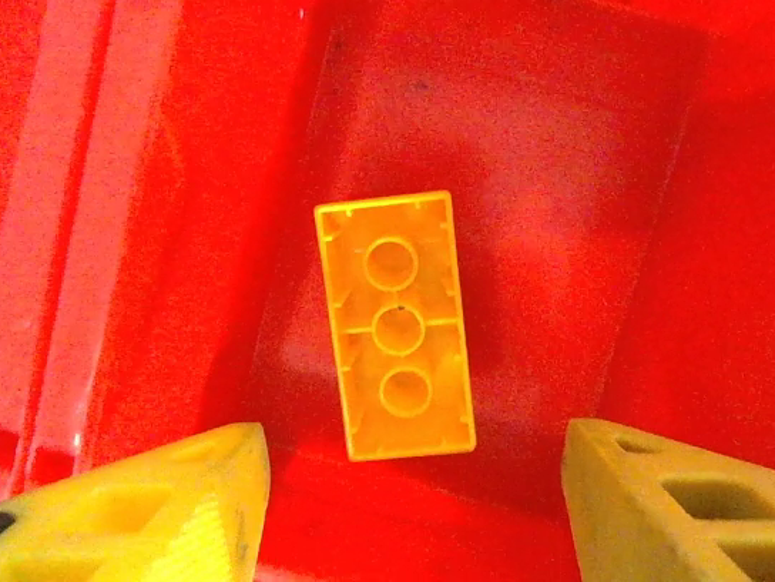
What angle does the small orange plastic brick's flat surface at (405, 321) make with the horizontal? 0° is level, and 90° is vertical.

4°

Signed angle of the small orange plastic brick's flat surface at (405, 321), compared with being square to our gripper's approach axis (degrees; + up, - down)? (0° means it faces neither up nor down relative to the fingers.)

24

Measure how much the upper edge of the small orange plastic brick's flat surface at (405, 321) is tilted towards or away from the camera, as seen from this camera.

towards by 10°

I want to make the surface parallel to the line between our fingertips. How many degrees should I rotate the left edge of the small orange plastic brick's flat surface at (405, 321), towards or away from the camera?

turn it towards the camera by 3°

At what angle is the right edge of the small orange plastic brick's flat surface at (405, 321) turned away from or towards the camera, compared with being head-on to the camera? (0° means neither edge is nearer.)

towards by 3°

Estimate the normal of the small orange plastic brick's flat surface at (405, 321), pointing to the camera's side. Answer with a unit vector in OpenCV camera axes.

x=-0.09, y=0.12, z=-0.99

